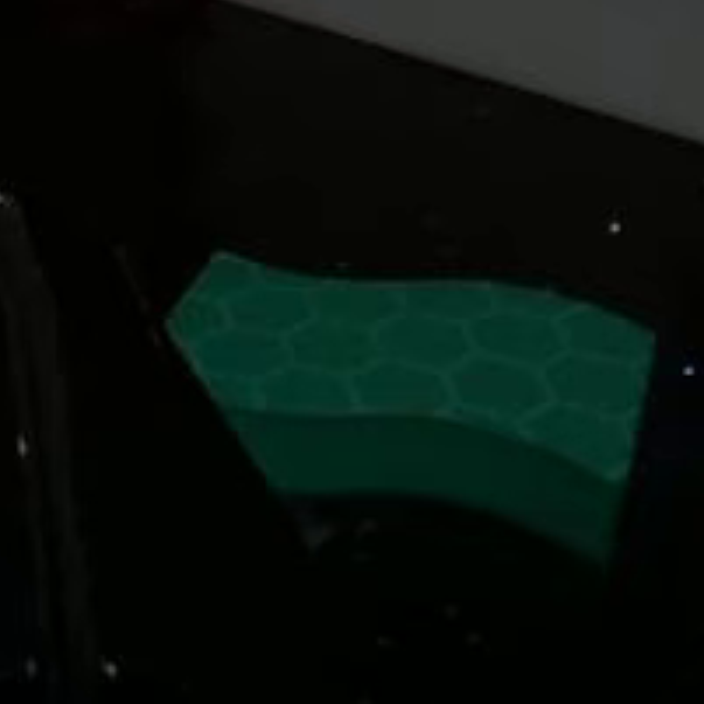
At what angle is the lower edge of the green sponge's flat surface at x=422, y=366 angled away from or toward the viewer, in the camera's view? 53° toward the viewer
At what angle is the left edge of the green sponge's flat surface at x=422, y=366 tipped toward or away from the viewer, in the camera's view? 4° toward the viewer
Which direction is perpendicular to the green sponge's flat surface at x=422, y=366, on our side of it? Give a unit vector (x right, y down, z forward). x=0.02, y=-0.81, z=-0.59
